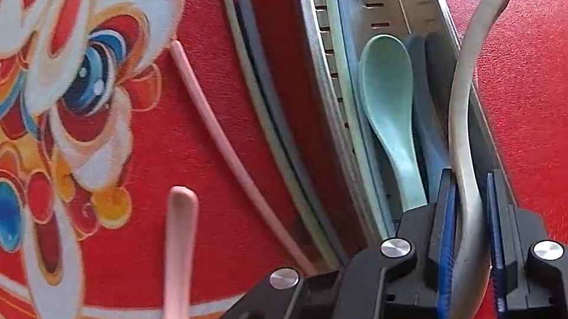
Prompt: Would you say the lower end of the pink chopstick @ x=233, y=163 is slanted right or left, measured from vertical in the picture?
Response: Right

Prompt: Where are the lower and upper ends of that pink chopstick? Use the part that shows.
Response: x=313, y=273 and x=172, y=40

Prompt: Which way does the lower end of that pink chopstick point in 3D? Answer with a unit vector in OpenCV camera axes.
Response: x=0.55, y=0.83, z=-0.04

